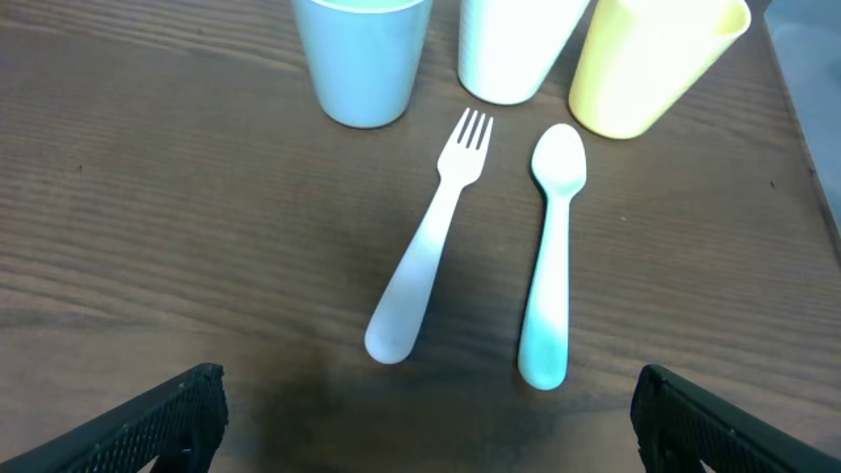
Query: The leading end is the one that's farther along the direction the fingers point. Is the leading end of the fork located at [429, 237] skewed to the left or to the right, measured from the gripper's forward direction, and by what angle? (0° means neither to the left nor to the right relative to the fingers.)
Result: 21 degrees right
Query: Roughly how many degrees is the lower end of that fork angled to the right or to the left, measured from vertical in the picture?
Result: 22 degrees left
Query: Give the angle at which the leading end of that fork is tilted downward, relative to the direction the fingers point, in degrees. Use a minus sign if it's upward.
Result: -30
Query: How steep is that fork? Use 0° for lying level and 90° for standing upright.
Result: 0 degrees
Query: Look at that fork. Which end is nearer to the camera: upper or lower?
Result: Lower
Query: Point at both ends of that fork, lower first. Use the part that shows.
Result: [380, 362] and [478, 112]
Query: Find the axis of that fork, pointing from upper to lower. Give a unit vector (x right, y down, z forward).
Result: [-0.32, 0.78, -0.53]
